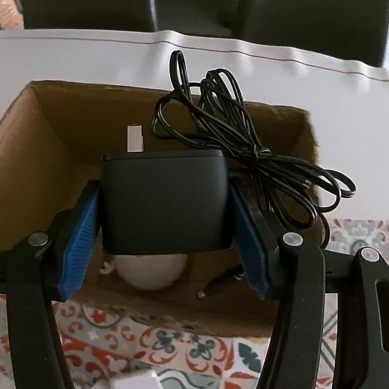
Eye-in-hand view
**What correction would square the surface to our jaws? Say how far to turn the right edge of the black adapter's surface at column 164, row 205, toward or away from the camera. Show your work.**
Normal (right, down, forward): x=0.12, y=-0.01, z=-0.99
Line between the fingertips: x=0.99, y=-0.01, z=0.11
Result: 0 deg

